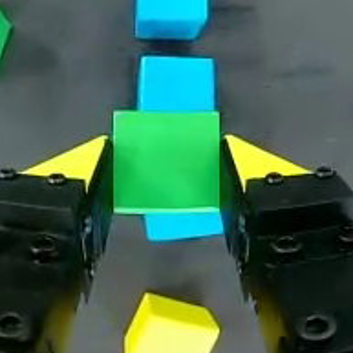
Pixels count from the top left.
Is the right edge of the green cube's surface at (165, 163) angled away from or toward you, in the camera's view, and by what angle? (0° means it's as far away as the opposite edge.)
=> 2 degrees away from me
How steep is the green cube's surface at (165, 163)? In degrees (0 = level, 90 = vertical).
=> 6 degrees
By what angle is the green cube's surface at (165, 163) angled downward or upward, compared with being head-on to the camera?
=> 3 degrees upward
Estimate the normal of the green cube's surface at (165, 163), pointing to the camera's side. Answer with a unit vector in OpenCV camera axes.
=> (0.07, -0.02, -1.00)
